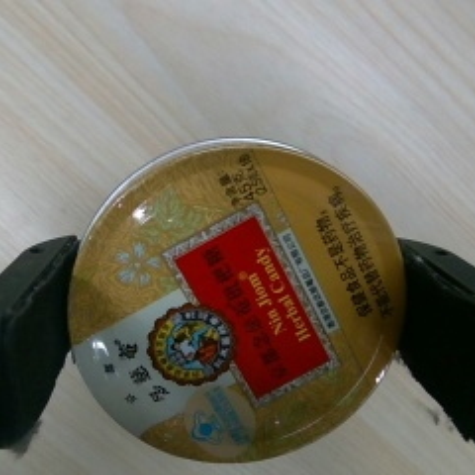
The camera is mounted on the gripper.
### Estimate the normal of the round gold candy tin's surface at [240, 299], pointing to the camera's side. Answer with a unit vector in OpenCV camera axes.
(0.17, 0.22, -0.96)

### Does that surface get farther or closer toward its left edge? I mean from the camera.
Closer.

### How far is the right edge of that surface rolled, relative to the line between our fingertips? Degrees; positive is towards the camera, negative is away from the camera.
-4

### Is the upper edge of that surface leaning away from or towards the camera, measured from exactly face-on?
Towards.

